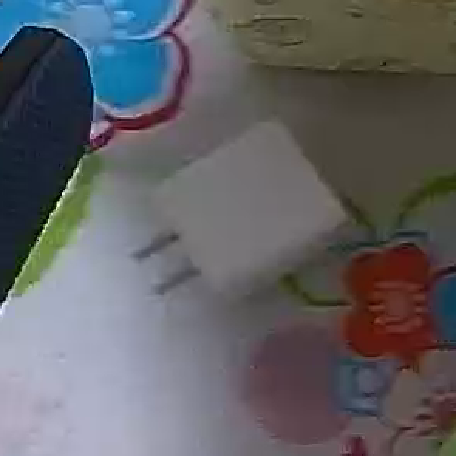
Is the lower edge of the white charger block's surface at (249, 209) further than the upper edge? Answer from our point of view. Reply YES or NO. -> NO
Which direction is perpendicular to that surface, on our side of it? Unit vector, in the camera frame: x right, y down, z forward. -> (-0.15, -0.22, -0.96)
